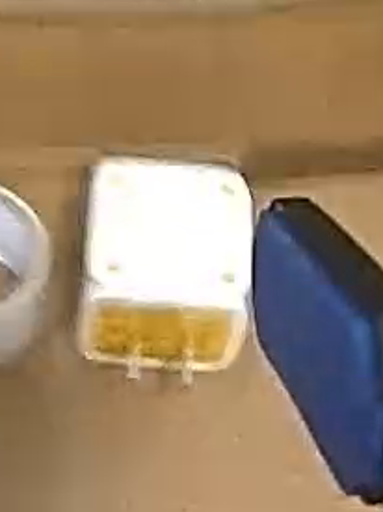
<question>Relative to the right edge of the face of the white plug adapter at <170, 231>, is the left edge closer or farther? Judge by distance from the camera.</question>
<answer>closer</answer>
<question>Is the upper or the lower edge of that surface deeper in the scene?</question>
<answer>the upper edge</answer>
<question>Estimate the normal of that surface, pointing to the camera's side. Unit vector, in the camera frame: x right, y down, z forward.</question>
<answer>(0.14, -0.55, -0.82)</answer>
